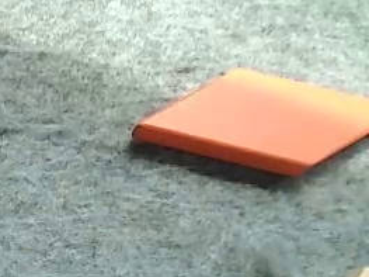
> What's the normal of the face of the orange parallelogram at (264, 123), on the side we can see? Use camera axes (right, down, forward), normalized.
x=0.34, y=-0.42, z=-0.84
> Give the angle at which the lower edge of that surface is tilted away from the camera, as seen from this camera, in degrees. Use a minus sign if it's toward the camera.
-28
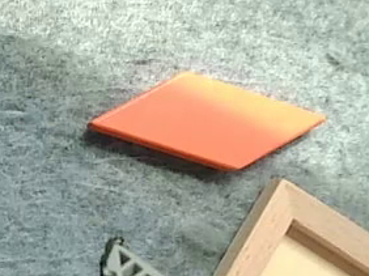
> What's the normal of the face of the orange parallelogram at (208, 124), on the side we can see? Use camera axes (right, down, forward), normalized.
x=0.36, y=-0.14, z=-0.92
